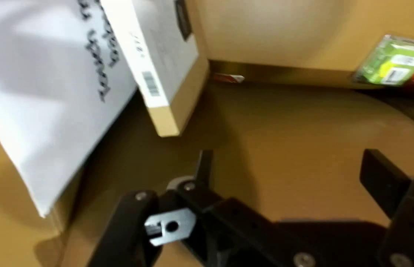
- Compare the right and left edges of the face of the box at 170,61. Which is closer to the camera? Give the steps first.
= Normal (right, down, forward): (0.95, 0.03, -0.32)
Result: the left edge
